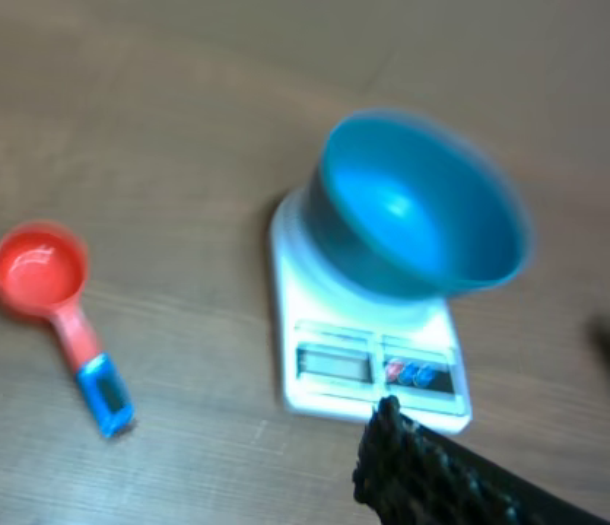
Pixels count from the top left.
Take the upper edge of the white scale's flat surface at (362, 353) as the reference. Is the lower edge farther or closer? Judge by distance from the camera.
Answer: Closer.
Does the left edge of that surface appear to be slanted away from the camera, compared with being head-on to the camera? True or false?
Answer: False.
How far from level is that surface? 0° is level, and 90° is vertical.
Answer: 6°.
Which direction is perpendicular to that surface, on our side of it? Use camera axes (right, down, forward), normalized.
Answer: x=0.50, y=-0.44, z=-0.75
